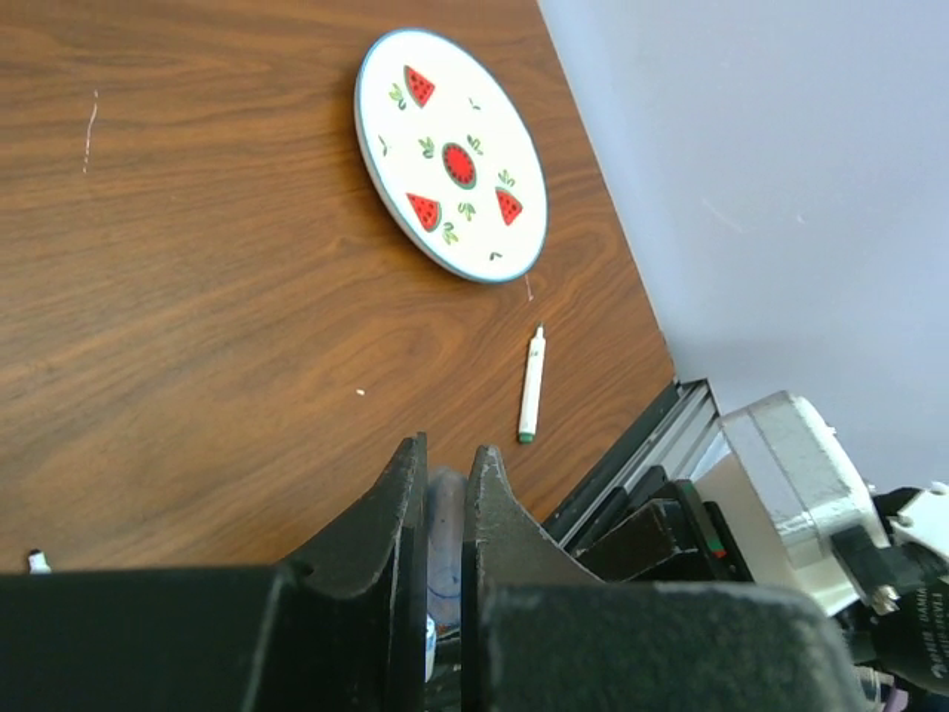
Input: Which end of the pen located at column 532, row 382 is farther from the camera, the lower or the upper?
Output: Upper.
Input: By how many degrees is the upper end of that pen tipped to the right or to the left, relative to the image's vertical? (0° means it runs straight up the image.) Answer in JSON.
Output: {"direction": "right", "degrees": 7}
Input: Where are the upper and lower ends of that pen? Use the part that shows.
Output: column 539, row 322 and column 525, row 443
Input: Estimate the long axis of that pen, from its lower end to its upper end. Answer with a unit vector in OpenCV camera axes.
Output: (0.15, -0.87, 0.47)
